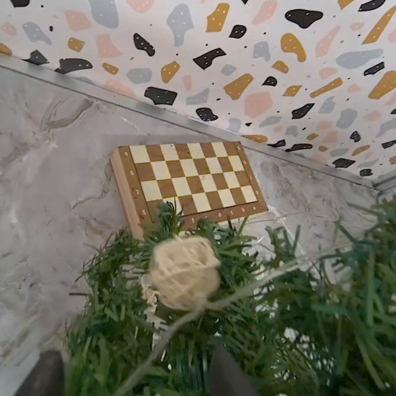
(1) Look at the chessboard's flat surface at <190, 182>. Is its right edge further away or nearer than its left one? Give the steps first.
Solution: Normal (right, down, forward): x=0.60, y=-0.38, z=-0.71
Result: Further away
